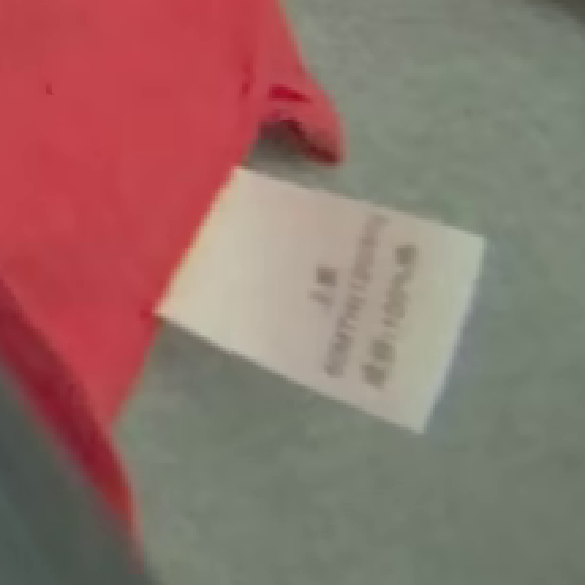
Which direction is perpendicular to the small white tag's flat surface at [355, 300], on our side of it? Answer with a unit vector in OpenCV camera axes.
[-0.33, -0.26, -0.91]

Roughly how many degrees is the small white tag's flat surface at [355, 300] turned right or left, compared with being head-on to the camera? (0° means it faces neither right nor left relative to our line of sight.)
left by 18 deg

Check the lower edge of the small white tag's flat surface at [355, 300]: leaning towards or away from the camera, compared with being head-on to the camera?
towards

